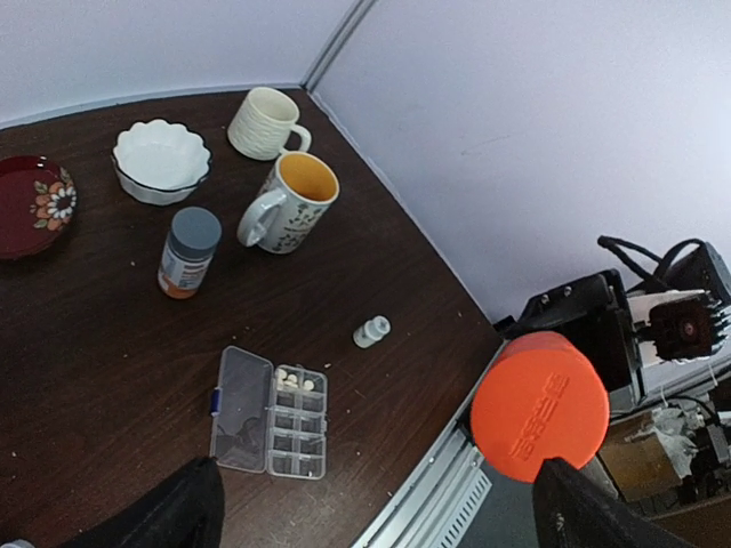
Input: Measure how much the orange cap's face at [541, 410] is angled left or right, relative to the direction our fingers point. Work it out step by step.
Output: Normal (right, down, forward): [-0.42, -0.05, -0.91]
Fingers: [0.04, -0.38, 0.92]
Result: 25 degrees left
